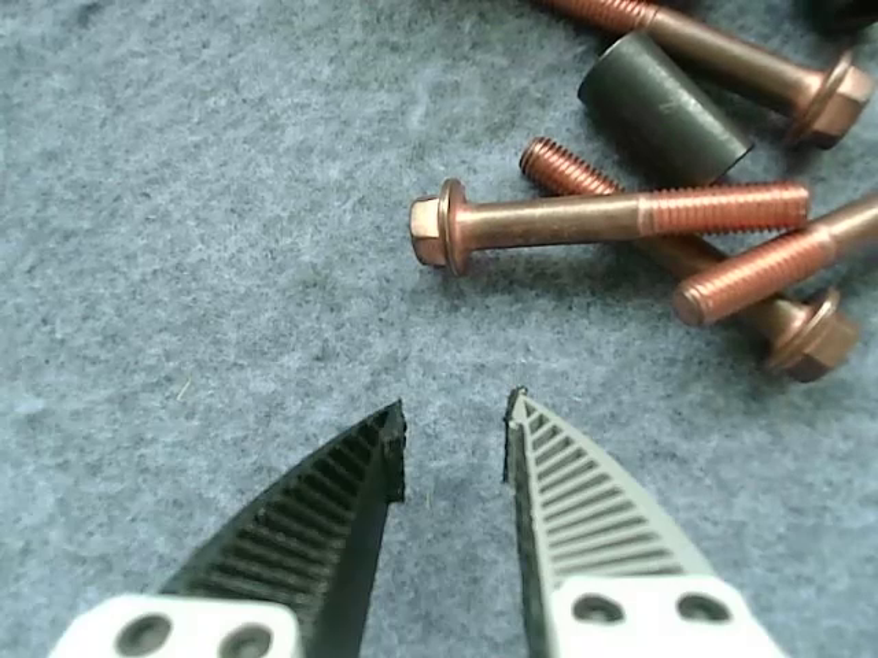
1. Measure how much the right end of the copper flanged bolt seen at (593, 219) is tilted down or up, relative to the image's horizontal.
up by 4°
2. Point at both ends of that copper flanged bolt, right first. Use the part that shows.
(808, 202) and (410, 233)
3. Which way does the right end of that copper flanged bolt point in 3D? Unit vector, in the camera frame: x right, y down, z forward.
(0.97, -0.04, -0.23)
